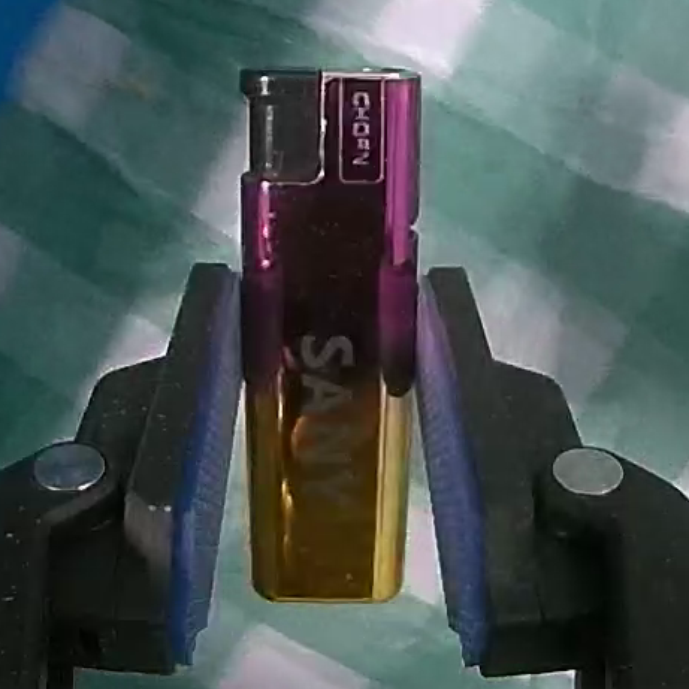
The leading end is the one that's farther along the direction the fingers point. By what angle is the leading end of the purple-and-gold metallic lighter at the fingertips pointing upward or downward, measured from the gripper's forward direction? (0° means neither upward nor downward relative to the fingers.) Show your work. Ends: upper (327,69); lower (326,604)
Axis, lower to upper (right, down, forward): (0.00, -0.96, -0.27)
Fingers: (-0.02, -0.53, 0.85)
Result: 74° upward
